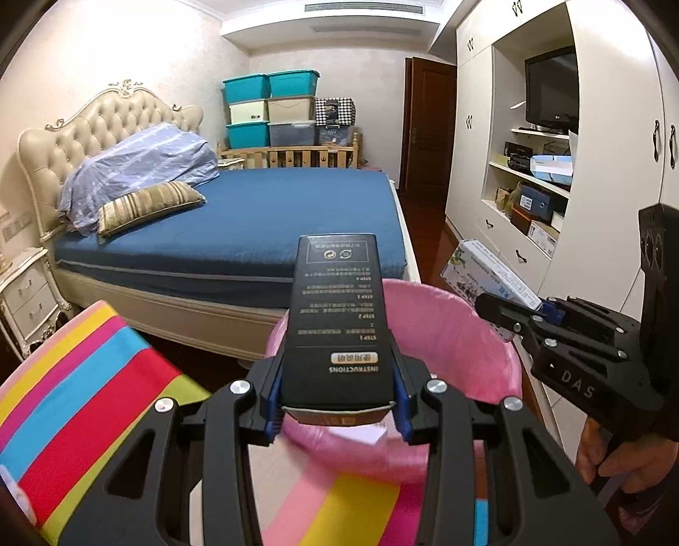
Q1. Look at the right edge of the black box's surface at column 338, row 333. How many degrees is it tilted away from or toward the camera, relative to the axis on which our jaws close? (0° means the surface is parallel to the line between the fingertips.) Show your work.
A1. Normal (right, down, forward): x=-0.02, y=-0.65, z=-0.76
Line between the fingertips: x=1.00, y=0.01, z=0.01
Result: 2° toward

